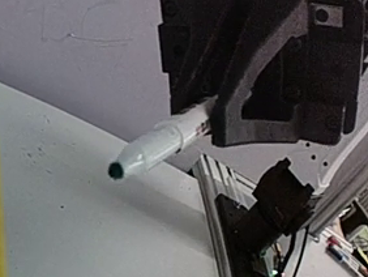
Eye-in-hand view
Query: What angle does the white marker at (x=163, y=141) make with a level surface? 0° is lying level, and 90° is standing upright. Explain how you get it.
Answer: Ends: right (x=218, y=108); left (x=108, y=174)
Axis, left to right (right, down, forward): x=0.44, y=-0.28, z=0.85
Up: x=0.57, y=-0.74, z=-0.36
Result: 9°.
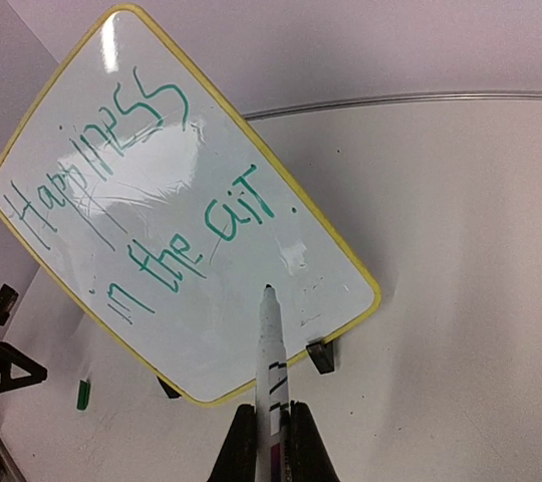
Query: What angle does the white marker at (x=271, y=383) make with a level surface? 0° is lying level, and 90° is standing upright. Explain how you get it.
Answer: Ends: upper (x=271, y=285); lower (x=271, y=481)
Axis, lower to upper (right, down, forward): x=0.00, y=-0.43, z=0.90
Up: x=-0.43, y=-0.55, z=-0.72
Result: 24°.
